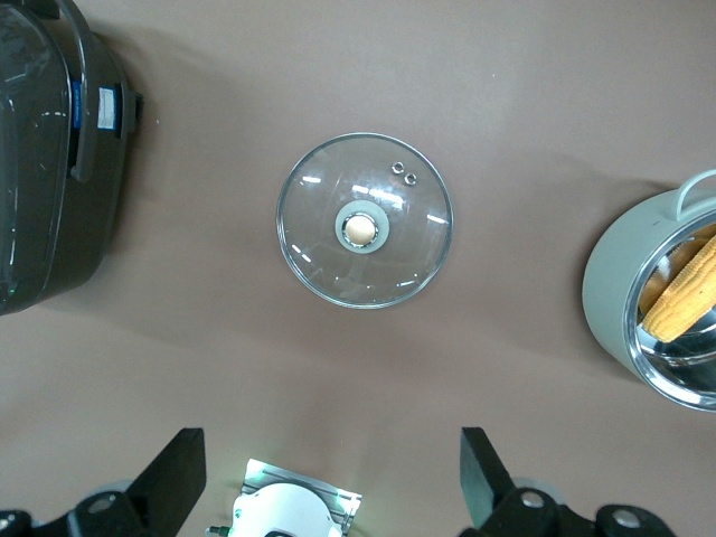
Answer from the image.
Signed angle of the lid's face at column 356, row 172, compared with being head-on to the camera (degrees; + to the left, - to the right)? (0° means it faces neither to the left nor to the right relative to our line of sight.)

5

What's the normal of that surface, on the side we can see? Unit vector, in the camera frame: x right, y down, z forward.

(-0.09, 0.25, -0.96)

